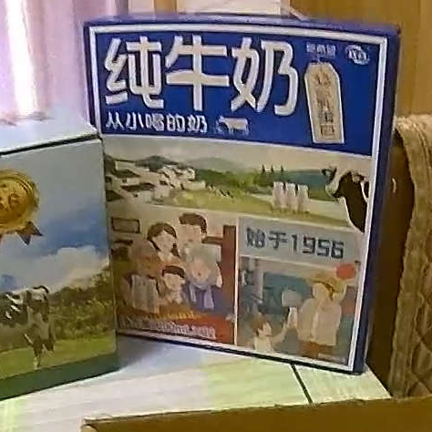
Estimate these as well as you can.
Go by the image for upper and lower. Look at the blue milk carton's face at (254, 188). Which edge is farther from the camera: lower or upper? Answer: The lower edge
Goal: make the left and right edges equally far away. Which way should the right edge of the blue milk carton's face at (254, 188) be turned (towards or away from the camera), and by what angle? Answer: Turn it 14° away from the camera
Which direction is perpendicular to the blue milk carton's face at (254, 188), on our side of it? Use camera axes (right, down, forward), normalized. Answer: (-0.28, 0.33, -0.90)
